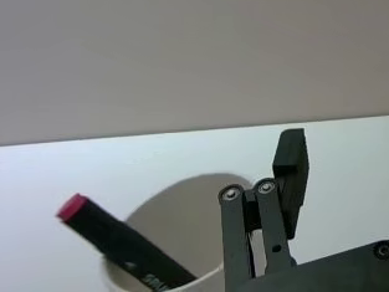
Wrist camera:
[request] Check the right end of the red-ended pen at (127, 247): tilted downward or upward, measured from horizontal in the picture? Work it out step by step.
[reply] Ends: right (188, 287); left (63, 205)
Result: down
